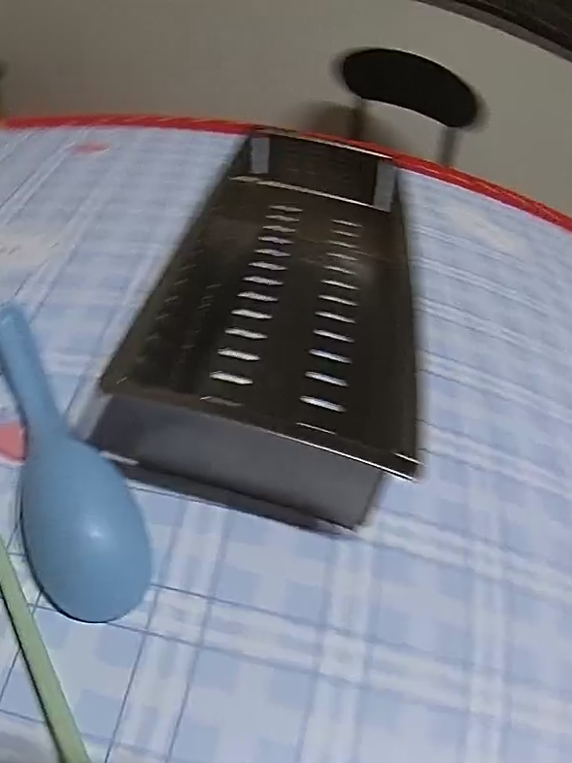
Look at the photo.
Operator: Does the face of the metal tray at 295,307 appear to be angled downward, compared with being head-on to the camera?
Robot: No
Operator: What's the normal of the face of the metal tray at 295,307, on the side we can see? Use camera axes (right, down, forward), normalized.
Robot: x=0.17, y=-0.74, z=-0.65
